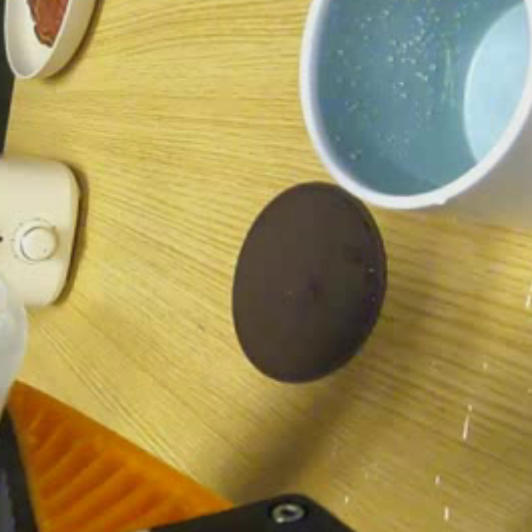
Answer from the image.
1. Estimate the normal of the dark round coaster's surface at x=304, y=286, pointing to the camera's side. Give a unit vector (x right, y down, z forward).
[-0.70, -0.05, -0.71]
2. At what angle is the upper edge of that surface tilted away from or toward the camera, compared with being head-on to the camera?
2° away
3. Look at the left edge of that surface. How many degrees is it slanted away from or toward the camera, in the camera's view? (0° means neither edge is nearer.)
41° away
